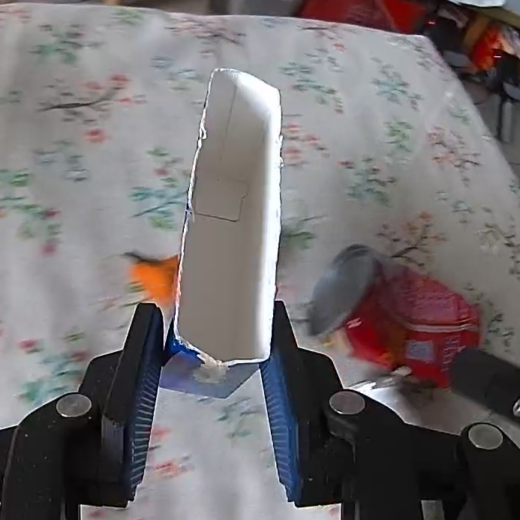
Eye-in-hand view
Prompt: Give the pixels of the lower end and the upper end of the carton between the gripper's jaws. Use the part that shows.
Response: [215, 396] and [244, 70]

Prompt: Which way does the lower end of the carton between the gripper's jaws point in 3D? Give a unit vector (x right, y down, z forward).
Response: x=-0.04, y=0.87, z=-0.49

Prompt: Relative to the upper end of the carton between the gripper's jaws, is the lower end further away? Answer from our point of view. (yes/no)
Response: no

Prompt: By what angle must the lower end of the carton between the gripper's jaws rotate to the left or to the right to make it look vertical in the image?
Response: turn it right by 5 deg

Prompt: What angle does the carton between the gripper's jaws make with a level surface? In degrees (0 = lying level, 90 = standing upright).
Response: 4 deg

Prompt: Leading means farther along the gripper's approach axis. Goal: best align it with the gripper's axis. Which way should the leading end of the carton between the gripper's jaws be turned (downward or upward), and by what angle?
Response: turn it down by 38 deg

